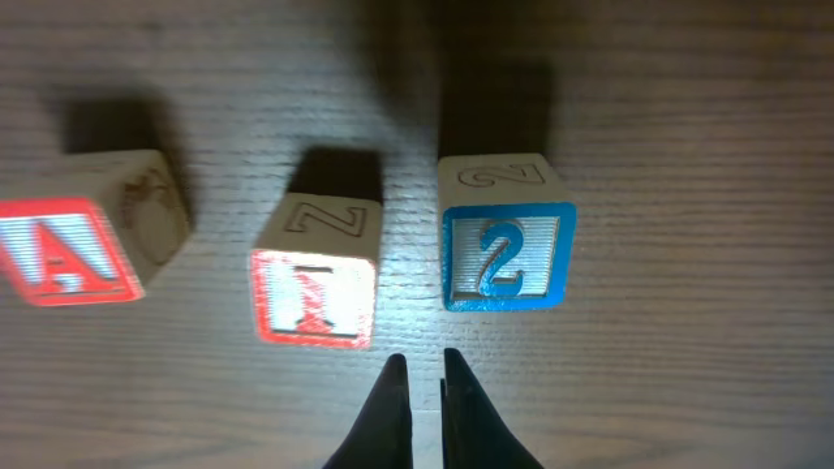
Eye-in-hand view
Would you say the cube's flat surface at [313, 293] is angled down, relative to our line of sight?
yes
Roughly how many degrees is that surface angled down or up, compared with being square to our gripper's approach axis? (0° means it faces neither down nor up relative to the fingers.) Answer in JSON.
{"direction": "down", "degrees": 5}
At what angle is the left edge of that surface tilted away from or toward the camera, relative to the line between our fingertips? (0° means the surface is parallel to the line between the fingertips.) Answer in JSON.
{"direction": "toward", "degrees": 1}
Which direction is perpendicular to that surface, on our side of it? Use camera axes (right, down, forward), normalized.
[0.02, 0.50, -0.87]
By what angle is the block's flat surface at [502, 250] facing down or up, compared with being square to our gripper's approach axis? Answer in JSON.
{"direction": "down", "degrees": 6}
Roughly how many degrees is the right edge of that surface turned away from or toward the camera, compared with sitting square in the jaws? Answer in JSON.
{"direction": "away", "degrees": 1}
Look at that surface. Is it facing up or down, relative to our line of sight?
down
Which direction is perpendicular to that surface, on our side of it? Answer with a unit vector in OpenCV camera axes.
[0.02, 0.51, -0.86]
